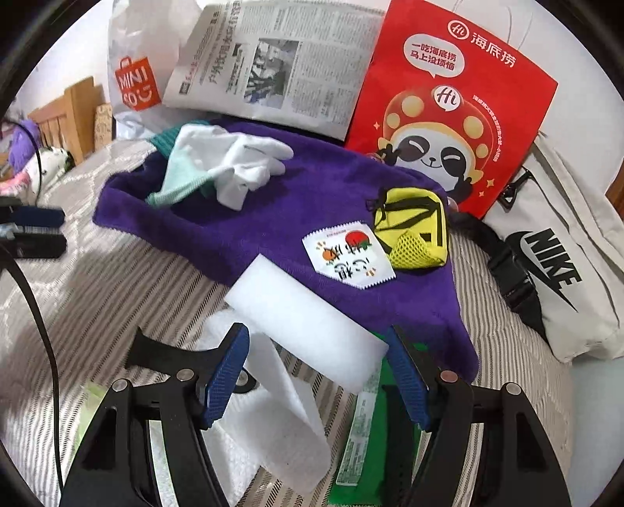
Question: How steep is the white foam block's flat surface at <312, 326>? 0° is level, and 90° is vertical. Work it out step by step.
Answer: Normal (right, down, forward): x=-0.12, y=-0.28, z=-0.95
Up: x=0.19, y=-0.65, z=-0.74
Result: 30 degrees

